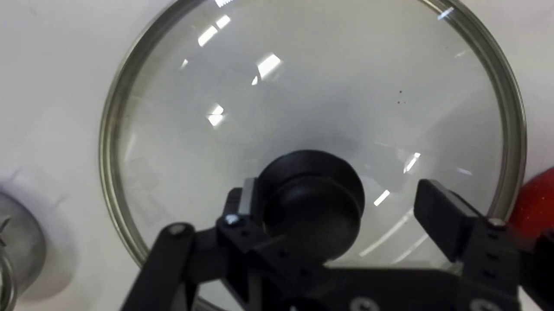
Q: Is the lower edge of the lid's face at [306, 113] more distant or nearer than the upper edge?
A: more distant
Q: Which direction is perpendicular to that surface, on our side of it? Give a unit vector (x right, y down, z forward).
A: x=0.00, y=0.32, z=-0.95
